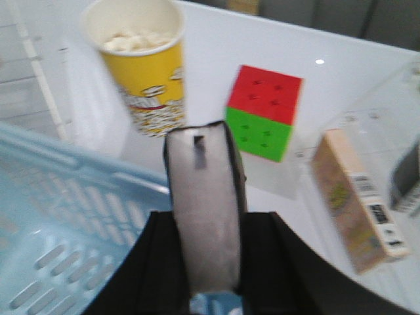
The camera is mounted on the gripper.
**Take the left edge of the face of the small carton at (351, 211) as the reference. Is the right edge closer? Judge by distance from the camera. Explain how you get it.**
Normal (right, down, forward): [-0.98, 0.16, -0.12]
Result: yep

